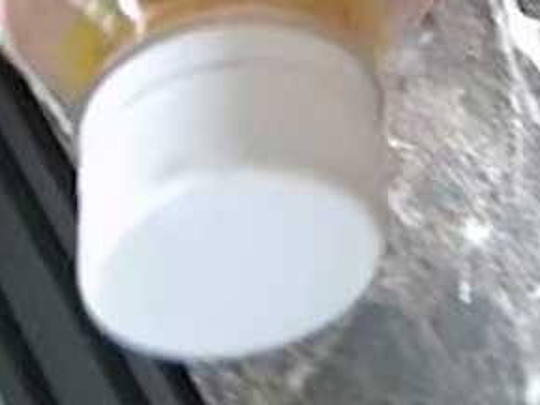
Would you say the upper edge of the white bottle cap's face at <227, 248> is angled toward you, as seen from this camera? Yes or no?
yes
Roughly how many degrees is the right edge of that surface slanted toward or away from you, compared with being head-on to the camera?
toward me by 4°
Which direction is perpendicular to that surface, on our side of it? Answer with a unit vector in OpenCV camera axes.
[-0.03, 0.77, -0.64]
